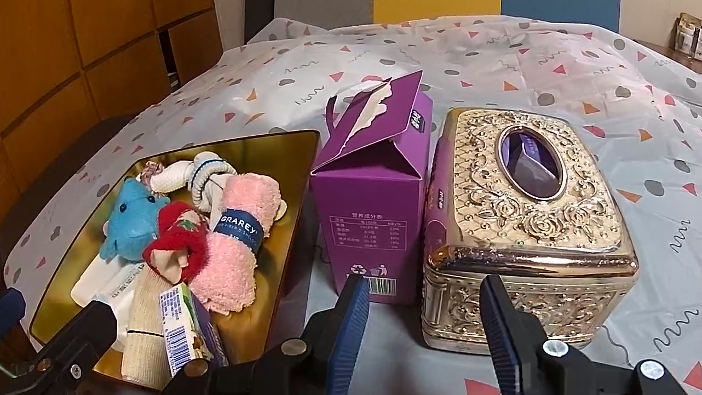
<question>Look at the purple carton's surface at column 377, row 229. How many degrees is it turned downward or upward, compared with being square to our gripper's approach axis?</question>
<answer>23 degrees down</answer>
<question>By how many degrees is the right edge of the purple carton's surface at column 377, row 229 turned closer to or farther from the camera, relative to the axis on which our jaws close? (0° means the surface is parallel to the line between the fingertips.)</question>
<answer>2 degrees closer</answer>
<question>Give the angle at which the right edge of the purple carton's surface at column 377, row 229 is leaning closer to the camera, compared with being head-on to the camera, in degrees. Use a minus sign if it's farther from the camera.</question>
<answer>10</answer>
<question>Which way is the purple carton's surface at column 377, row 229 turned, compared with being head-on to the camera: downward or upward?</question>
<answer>down</answer>
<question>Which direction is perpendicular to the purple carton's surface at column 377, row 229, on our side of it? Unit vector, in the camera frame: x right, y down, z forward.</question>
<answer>(-0.19, 0.63, -0.75)</answer>
